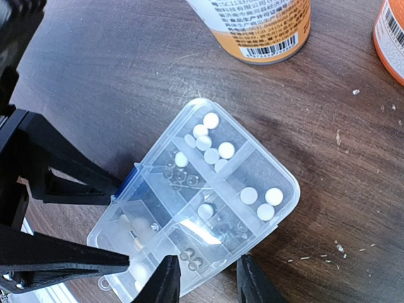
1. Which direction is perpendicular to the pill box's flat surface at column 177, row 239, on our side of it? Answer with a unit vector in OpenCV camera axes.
[-0.40, -0.06, -0.92]
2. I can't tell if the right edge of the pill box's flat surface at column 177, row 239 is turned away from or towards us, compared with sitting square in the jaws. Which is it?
towards
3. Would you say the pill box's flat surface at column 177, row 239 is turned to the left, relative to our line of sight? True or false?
true
